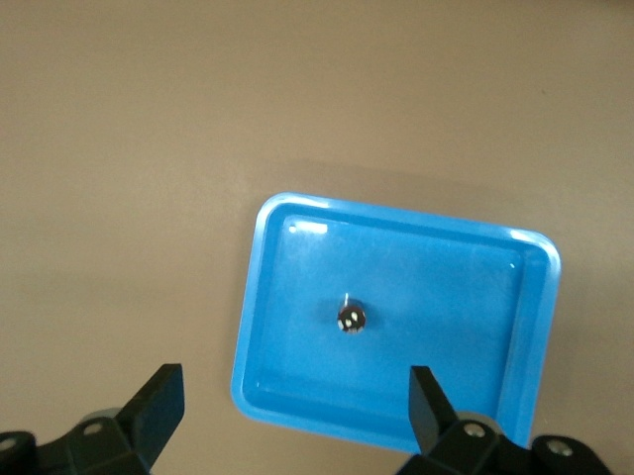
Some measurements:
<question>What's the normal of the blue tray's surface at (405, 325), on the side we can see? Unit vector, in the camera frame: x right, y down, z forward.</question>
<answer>x=-0.08, y=0.02, z=-1.00</answer>
